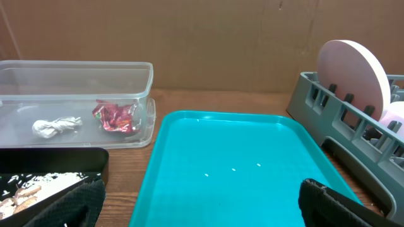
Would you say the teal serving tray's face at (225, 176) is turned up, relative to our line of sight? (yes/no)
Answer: Yes
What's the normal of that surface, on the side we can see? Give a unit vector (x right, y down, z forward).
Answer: (0.06, -0.86, -0.50)
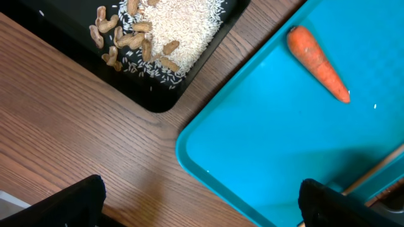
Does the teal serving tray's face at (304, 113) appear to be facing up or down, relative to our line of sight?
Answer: Down
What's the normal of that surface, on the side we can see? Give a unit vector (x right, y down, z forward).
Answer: (0.00, 0.32, -0.95)
